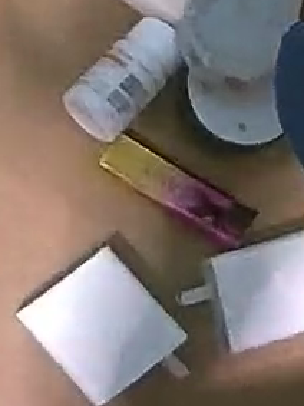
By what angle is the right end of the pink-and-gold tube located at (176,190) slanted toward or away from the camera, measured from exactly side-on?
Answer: 6 degrees away
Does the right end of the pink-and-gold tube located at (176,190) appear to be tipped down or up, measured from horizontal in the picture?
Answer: down
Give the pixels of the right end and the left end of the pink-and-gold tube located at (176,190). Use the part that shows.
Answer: (246,233) and (106,146)
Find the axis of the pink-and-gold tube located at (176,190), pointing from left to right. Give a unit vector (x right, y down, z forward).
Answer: [0.83, 0.55, 0.10]
